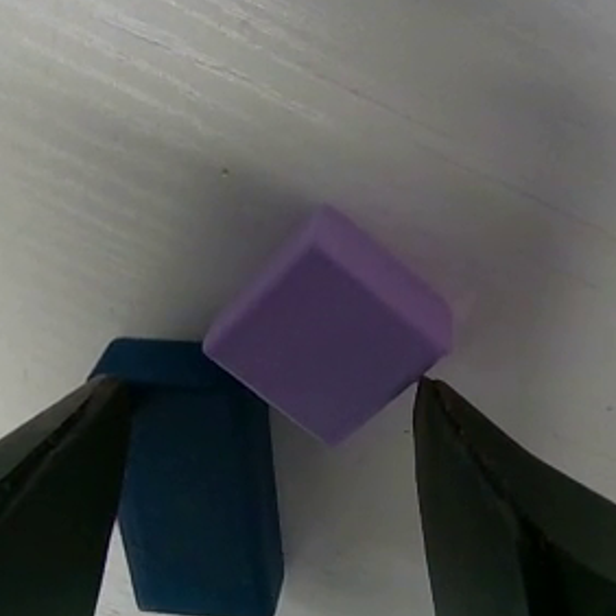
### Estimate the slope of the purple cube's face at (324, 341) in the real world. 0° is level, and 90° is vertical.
3 degrees.

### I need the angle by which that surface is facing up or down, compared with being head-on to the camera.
29 degrees down.

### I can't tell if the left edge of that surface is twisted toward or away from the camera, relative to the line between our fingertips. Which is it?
Away from the camera.

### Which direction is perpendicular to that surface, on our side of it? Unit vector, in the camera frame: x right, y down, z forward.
(-0.16, 0.45, -0.88)

